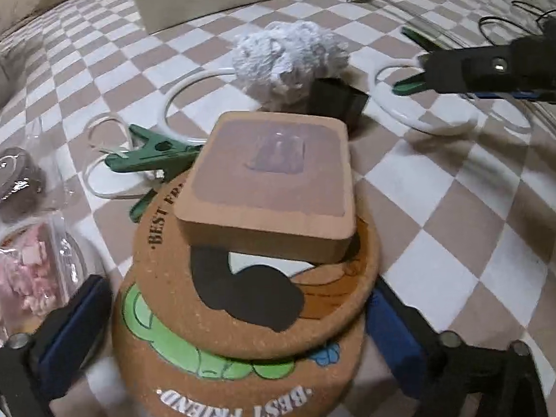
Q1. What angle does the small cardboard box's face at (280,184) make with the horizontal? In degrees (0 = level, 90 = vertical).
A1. 10 degrees

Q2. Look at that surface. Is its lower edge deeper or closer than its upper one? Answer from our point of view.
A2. Closer

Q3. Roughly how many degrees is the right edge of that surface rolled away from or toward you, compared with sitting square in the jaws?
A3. 7 degrees toward

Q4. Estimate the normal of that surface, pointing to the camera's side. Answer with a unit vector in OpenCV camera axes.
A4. x=0.01, y=-0.66, z=-0.75

